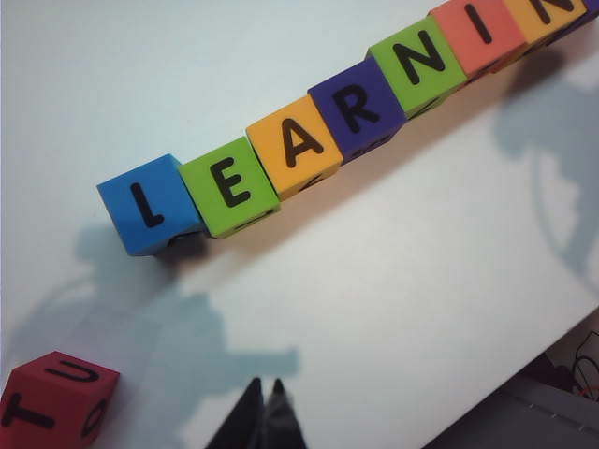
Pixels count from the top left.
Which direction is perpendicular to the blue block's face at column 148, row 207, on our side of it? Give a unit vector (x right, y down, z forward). x=0.03, y=-0.06, z=-1.00
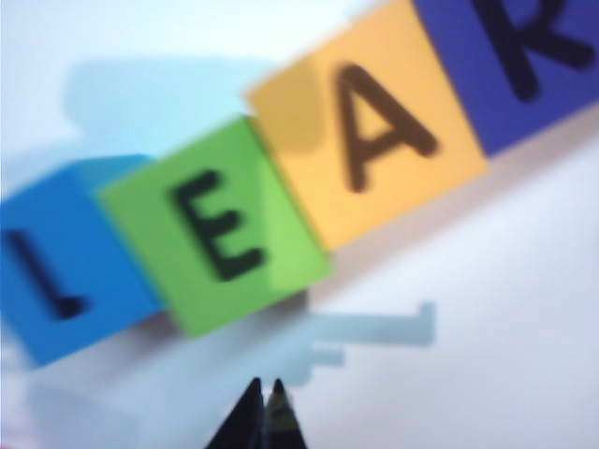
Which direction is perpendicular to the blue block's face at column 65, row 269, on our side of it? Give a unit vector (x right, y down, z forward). x=-0.08, y=0.21, z=-0.97
